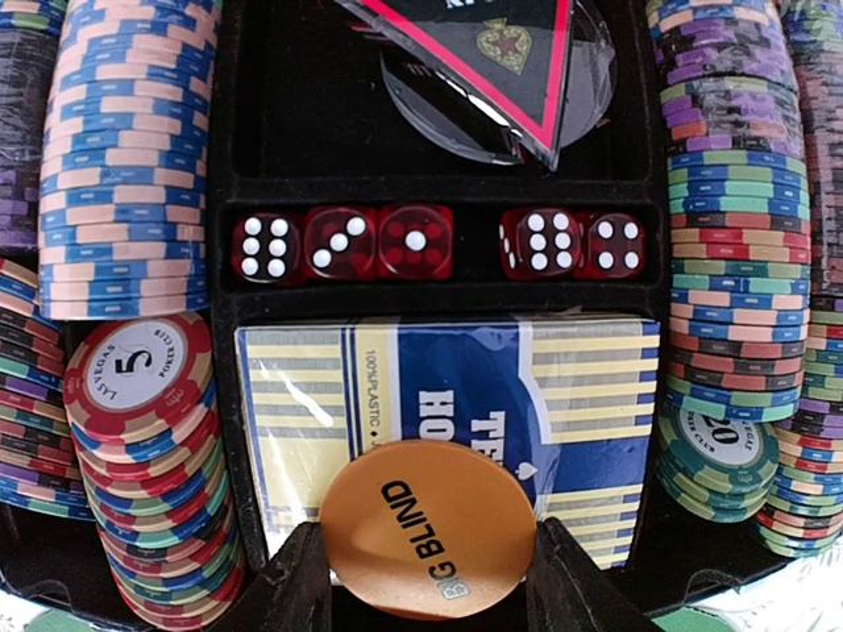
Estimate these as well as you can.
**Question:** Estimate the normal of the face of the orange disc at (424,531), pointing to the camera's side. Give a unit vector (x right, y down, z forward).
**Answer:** [-0.04, 0.08, -1.00]

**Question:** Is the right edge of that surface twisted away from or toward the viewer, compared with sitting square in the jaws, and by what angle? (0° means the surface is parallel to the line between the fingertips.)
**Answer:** Toward the viewer by 2 deg

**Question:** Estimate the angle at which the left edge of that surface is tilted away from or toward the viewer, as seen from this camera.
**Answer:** Away from the viewer by 2 deg

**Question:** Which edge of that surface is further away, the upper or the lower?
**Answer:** The lower edge

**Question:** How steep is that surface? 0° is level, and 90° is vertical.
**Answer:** 3 deg

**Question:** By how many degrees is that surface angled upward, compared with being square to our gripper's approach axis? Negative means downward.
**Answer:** 21

